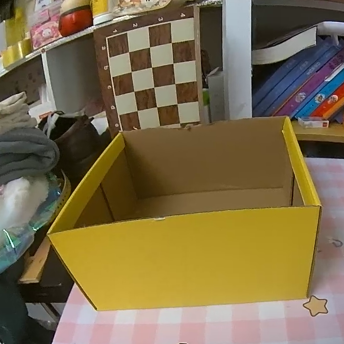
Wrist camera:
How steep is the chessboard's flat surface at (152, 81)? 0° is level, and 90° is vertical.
90°
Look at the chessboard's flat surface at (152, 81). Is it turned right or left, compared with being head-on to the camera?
left
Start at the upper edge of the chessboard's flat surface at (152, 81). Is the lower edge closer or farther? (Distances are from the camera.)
farther
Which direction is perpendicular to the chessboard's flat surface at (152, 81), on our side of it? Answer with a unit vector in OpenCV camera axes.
[-0.19, 0.48, -0.86]
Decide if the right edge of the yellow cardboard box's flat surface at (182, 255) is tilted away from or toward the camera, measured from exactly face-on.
toward
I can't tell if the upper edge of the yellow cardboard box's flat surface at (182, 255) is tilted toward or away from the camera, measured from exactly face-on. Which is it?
toward
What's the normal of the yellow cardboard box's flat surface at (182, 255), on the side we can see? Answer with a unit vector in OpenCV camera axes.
[-0.18, 0.48, -0.86]
